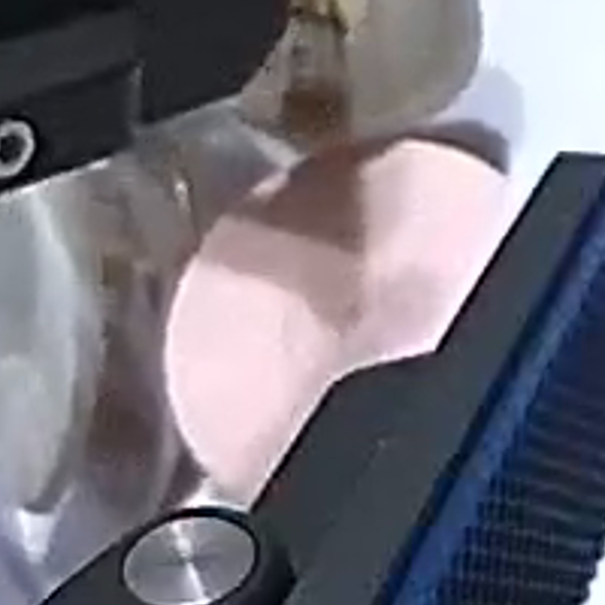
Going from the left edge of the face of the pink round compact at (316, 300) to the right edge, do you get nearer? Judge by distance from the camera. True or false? True
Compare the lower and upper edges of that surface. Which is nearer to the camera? The lower edge
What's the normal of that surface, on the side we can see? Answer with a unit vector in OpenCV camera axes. (-0.41, -0.44, -0.79)
